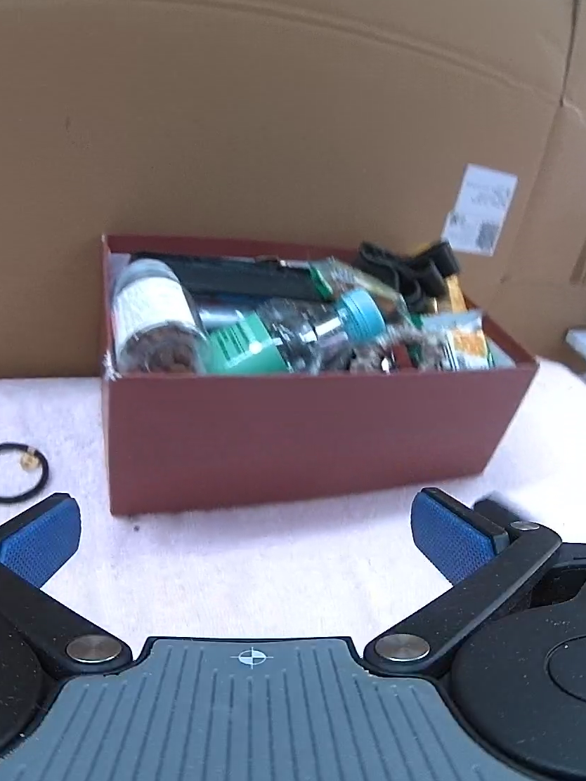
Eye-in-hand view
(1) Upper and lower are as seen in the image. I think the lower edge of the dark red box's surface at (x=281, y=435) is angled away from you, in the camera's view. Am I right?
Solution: yes
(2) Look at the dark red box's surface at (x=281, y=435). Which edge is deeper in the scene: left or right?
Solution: right
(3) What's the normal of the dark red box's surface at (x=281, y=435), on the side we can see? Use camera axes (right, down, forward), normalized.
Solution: (0.31, 0.64, -0.70)
